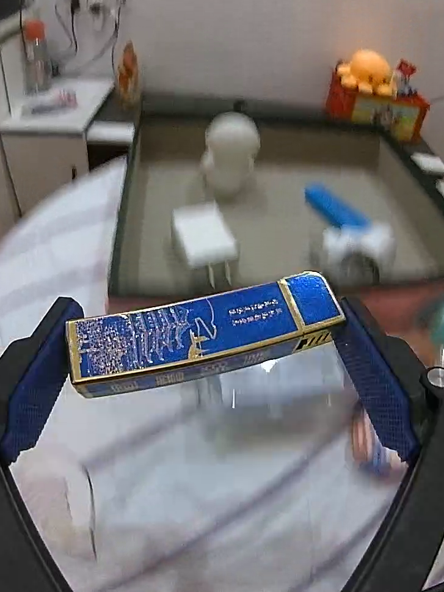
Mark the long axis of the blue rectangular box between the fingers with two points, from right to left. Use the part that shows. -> column 338, row 298 and column 68, row 364
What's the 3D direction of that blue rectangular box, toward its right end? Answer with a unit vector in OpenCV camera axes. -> [0.93, -0.22, 0.28]
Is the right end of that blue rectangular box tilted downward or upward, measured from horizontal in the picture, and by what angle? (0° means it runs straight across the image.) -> Up by 14 degrees
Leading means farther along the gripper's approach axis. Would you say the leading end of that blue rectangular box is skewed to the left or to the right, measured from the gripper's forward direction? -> Right
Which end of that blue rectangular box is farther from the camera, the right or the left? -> Right
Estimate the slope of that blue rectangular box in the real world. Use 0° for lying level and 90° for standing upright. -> 0 degrees
